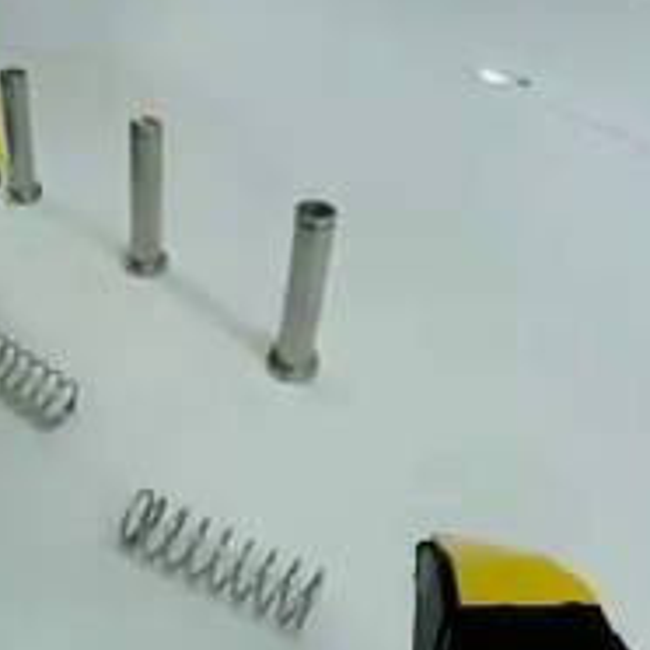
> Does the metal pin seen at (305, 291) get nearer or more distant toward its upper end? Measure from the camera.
Nearer.
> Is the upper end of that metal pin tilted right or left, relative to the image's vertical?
Right.
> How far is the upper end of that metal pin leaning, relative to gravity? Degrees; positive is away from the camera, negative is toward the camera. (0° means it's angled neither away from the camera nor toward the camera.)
-2
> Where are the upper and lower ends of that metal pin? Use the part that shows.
(318, 200) and (289, 382)
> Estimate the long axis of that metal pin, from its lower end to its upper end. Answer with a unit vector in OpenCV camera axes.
(0.14, -0.75, -0.64)
